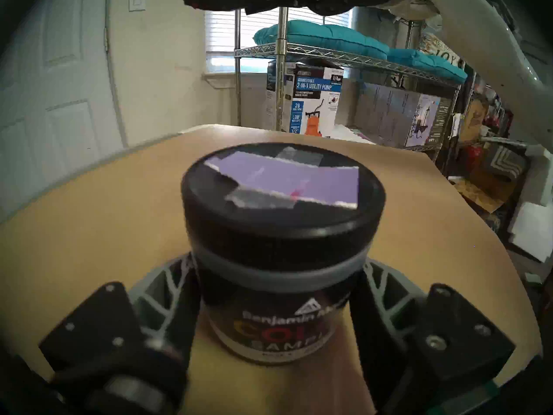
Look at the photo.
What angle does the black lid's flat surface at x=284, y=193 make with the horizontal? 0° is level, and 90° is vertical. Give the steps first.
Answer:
Normal (right, down, forward): x=0.07, y=-0.80, z=-0.60
Up: x=0.06, y=-0.83, z=-0.56
Result: 3 degrees
